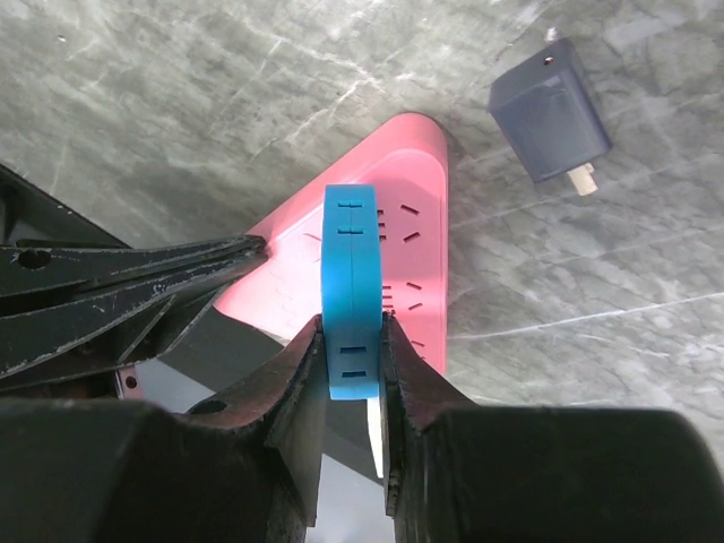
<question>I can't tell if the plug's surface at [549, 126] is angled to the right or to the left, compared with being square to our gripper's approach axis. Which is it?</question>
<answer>left</answer>
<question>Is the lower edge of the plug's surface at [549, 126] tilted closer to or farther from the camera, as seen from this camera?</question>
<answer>farther</answer>
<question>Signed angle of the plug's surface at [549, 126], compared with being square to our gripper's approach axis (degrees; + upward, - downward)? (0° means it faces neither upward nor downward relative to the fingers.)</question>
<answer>8</answer>
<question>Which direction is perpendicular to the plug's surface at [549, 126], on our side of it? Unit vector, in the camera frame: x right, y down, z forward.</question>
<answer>(-0.28, 0.65, -0.71)</answer>
